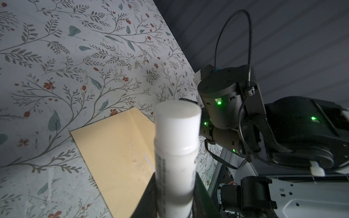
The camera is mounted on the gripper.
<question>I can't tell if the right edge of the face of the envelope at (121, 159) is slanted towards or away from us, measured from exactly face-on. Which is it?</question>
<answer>away from us</answer>
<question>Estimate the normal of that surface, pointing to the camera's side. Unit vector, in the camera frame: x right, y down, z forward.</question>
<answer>x=0.64, y=-0.35, z=-0.68</answer>
